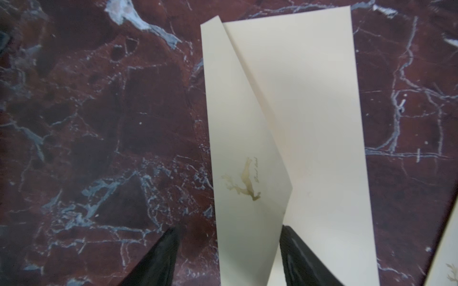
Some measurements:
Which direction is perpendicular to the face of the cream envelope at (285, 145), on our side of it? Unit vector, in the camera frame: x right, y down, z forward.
x=-0.03, y=-0.03, z=-1.00
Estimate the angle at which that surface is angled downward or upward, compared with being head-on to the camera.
1 degree upward
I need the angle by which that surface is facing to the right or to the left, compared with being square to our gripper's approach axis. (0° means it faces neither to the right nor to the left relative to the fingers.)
2 degrees to the left
